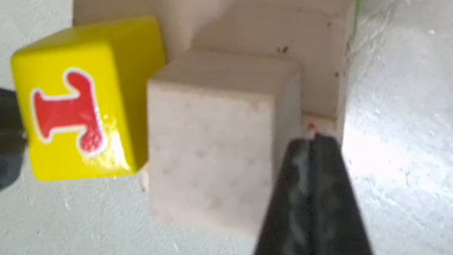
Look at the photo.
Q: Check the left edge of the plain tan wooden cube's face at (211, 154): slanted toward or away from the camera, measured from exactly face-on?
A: away from the camera
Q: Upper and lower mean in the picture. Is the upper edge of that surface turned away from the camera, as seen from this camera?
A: nope
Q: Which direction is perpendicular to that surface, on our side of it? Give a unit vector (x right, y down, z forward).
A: [-0.36, 0.46, -0.81]
